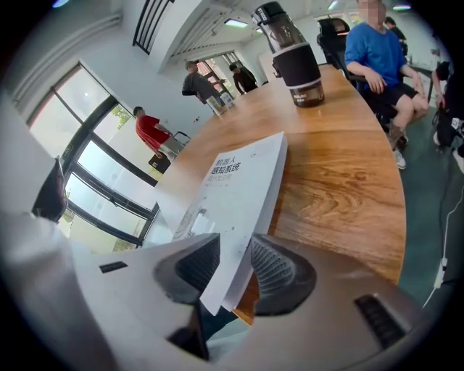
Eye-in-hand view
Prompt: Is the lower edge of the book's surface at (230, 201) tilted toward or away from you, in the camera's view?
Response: toward

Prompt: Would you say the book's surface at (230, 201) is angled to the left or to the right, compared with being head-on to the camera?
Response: left

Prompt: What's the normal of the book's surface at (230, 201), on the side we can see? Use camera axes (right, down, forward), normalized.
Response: x=-0.61, y=-0.51, z=-0.61

